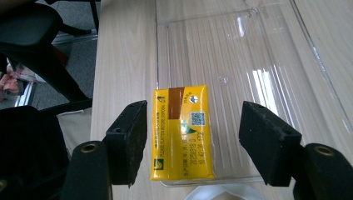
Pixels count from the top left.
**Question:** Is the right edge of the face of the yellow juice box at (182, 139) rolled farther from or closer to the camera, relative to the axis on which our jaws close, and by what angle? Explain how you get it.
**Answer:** Normal (right, down, forward): x=-0.15, y=-0.38, z=-0.91
Line between the fingertips: x=1.00, y=0.01, z=0.01
Result: Closer by 9°

